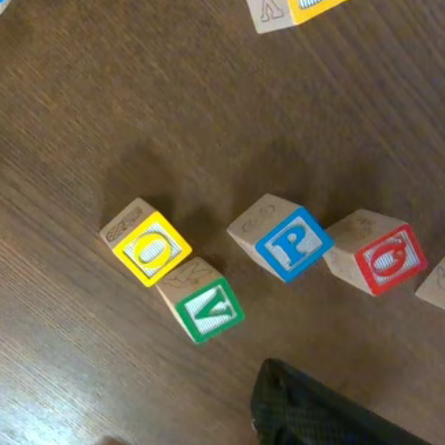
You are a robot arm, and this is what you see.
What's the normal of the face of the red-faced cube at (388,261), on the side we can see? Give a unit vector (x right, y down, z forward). [0.43, 0.27, -0.86]
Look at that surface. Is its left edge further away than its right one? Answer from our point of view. no
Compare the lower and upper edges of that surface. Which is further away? lower
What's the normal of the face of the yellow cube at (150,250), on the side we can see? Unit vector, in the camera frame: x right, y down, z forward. [0.41, 0.27, -0.87]
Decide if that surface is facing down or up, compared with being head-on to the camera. down
